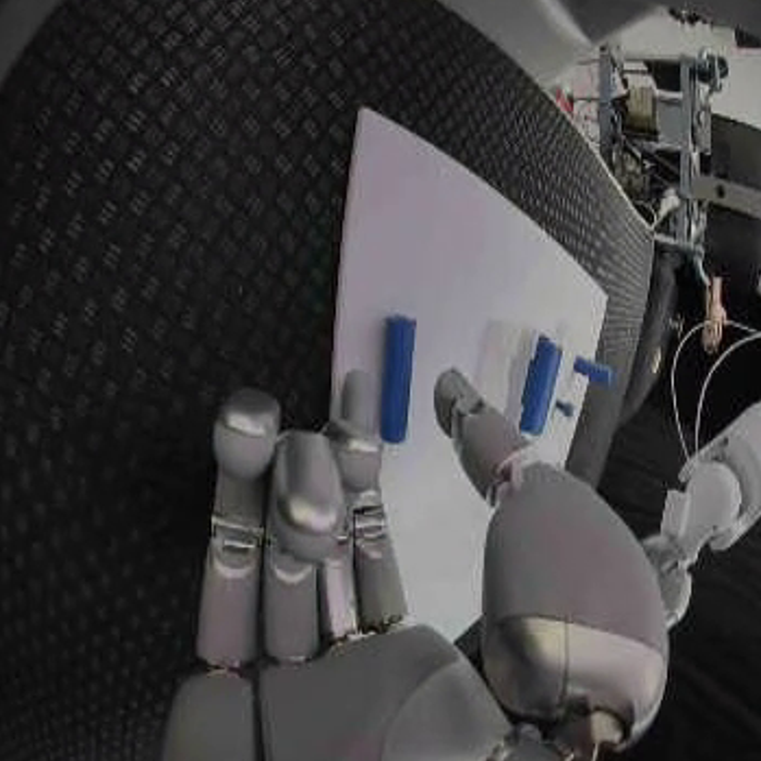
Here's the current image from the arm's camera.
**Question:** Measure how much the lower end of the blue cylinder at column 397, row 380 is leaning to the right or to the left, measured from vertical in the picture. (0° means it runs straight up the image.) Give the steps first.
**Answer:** Ends: lower column 393, row 443; upper column 401, row 316
Result: 4 degrees to the left

